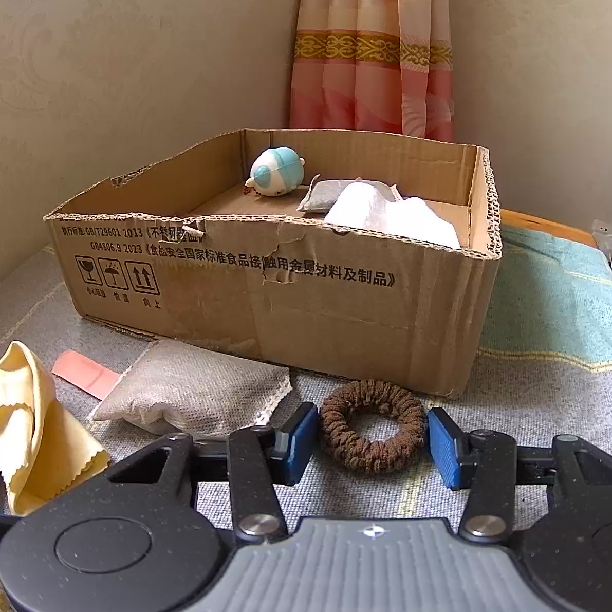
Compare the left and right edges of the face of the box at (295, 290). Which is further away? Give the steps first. Normal (right, down, forward): (-0.35, 0.56, -0.75)
Result: left
